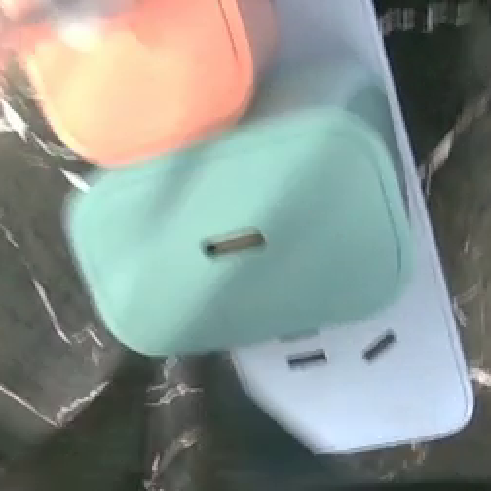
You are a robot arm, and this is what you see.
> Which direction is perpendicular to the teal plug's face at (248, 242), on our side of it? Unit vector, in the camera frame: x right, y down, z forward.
(-0.11, 0.39, -0.91)
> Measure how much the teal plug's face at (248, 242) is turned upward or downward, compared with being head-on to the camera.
23 degrees down
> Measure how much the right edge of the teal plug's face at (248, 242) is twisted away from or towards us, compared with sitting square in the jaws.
11 degrees towards
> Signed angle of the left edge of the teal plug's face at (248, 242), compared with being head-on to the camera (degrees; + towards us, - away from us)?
-7
